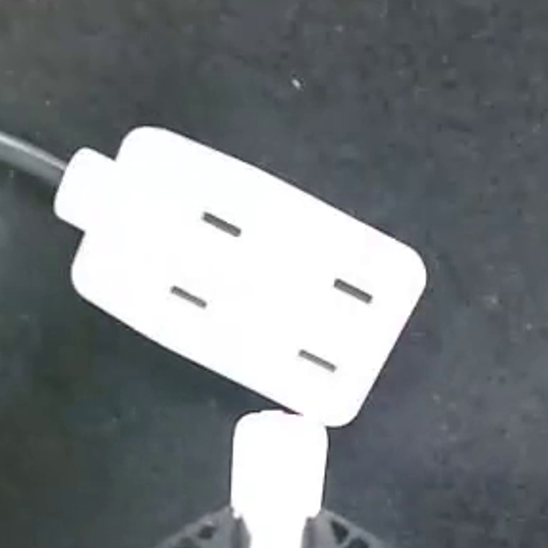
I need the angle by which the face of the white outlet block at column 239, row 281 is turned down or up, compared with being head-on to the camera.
Down by 6°

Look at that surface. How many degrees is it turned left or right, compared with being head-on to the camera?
Left by 10°

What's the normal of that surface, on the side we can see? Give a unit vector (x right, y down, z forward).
(-0.13, 0.10, -0.99)

